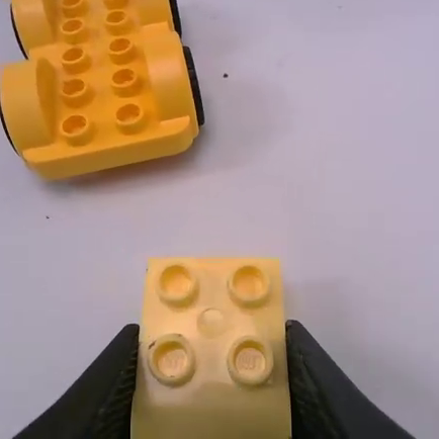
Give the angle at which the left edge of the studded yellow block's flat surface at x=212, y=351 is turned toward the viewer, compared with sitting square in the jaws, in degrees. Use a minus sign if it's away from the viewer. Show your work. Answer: Normal (right, down, forward): (-0.02, -0.46, -0.89)
Line between the fingertips: (1.00, -0.01, 0.02)
Result: -2
